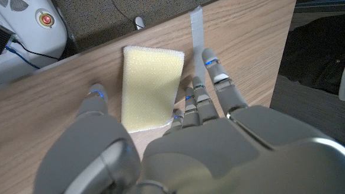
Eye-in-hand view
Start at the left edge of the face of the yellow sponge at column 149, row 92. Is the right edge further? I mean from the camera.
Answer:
yes
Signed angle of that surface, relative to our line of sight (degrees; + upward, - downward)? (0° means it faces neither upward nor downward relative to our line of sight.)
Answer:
-26
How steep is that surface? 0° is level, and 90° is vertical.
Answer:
4 deg
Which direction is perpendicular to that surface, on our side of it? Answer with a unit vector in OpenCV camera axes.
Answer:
(0.44, 0.45, -0.78)
